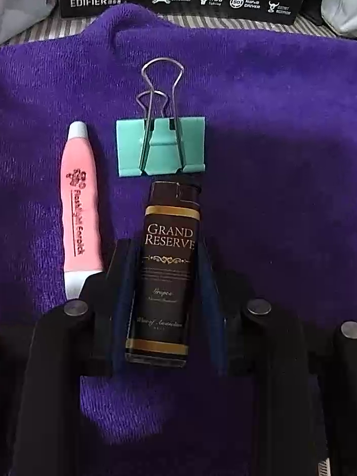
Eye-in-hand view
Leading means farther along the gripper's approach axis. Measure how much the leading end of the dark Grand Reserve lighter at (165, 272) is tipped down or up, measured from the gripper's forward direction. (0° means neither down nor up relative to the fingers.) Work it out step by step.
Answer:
Ends: upper (176, 177); lower (154, 366)
Axis, lower to upper (right, down, forward): (0.09, -0.94, 0.32)
Fingers: (-0.05, -0.47, 0.88)
Result: 43 degrees up
